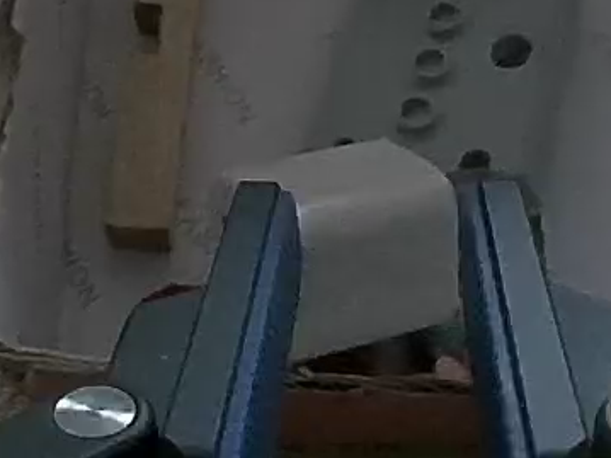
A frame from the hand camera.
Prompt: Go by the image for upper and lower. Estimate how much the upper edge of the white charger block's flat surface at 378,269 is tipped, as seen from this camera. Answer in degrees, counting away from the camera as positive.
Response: 2

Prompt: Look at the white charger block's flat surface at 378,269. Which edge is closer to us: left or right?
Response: the left edge

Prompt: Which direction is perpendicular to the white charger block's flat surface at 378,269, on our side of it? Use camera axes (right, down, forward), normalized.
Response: (0.17, -0.08, -0.98)

